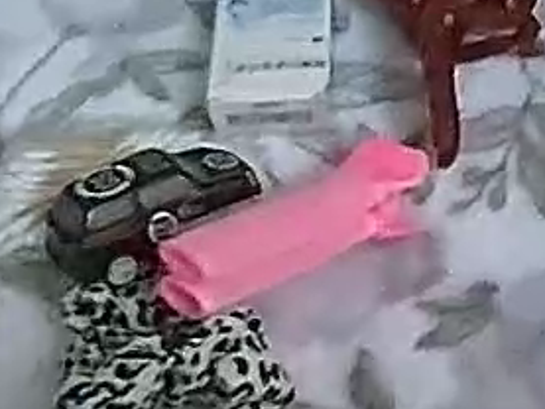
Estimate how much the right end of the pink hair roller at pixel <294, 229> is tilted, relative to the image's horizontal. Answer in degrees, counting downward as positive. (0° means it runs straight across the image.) -26
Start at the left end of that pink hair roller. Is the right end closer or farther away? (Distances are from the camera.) Farther away
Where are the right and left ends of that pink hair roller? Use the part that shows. <429, 163> and <159, 294>
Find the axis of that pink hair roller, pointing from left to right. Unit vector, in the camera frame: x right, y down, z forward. x=0.69, y=-0.32, z=0.65
